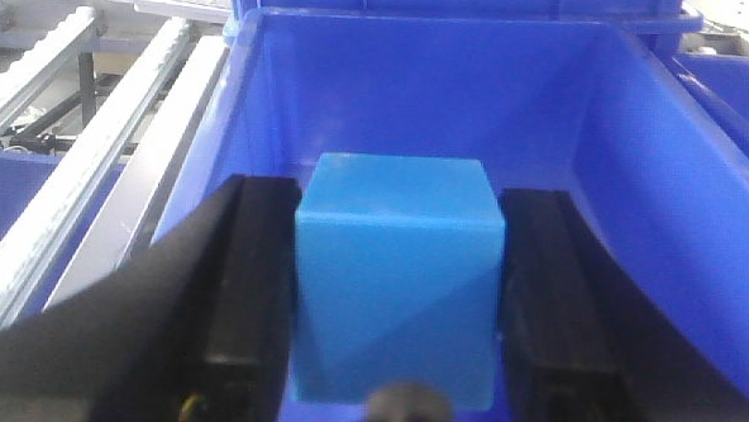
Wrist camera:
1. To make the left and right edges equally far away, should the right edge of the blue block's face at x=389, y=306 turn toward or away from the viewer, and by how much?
turn it 2 deg away from the viewer
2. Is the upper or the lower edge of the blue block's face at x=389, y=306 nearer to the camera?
upper
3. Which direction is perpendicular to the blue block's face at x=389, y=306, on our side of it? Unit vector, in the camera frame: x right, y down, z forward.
x=-0.05, y=0.46, z=-0.89
